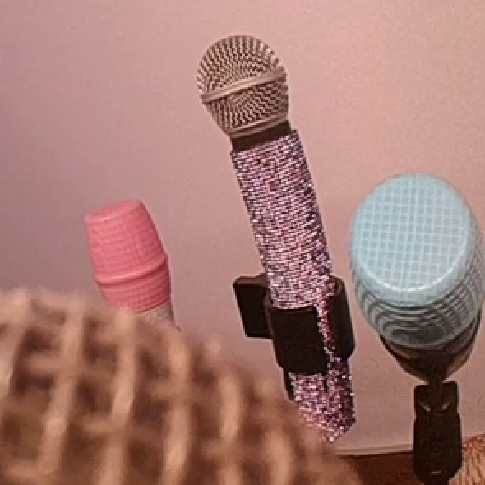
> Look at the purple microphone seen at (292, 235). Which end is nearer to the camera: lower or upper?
upper
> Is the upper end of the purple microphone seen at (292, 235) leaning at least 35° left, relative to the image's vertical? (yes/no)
no
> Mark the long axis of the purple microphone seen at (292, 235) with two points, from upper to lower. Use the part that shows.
(221, 40) and (336, 438)
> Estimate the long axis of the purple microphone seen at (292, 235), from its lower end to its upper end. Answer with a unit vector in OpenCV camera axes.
(-0.30, -0.92, -0.23)
